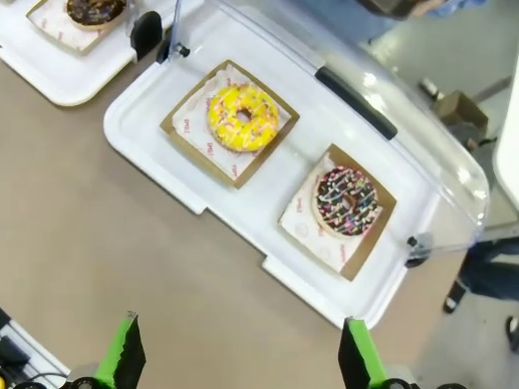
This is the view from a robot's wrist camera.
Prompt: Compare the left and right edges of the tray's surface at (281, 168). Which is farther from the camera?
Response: Right

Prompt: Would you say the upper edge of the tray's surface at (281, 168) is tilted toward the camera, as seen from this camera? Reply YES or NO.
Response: NO

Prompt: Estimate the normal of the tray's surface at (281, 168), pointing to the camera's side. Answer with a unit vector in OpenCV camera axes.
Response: x=0.27, y=-0.24, z=-0.93

